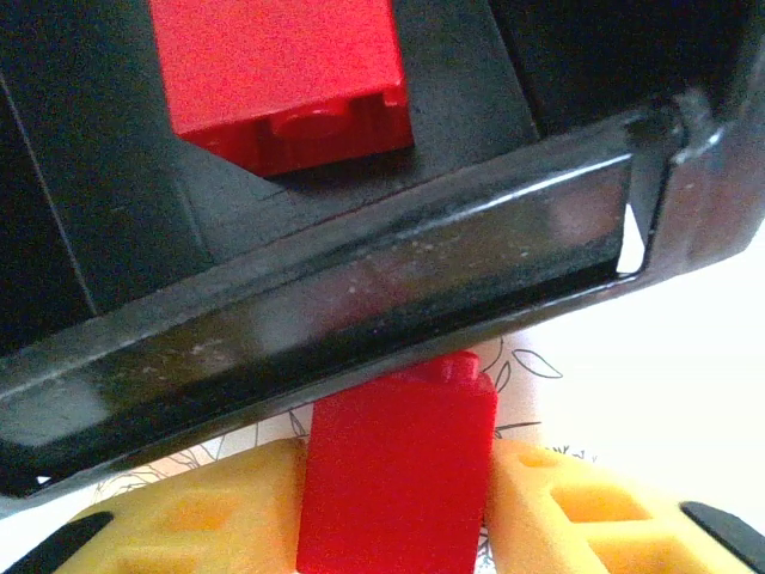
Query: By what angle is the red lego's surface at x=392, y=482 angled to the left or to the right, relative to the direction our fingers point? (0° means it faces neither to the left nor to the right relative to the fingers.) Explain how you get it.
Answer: Normal (right, down, forward): [-0.04, 0.01, -1.00]
Fingers: [0.01, -0.43, 0.90]
Result: 1° to the left
